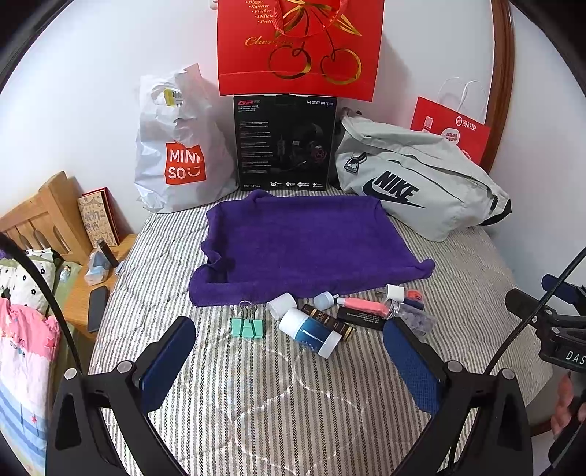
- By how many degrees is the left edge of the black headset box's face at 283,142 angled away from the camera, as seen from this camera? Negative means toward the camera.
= -2
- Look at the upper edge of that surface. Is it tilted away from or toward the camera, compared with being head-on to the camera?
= Toward
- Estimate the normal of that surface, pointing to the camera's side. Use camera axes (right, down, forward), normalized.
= [0.07, 0.69, -0.72]
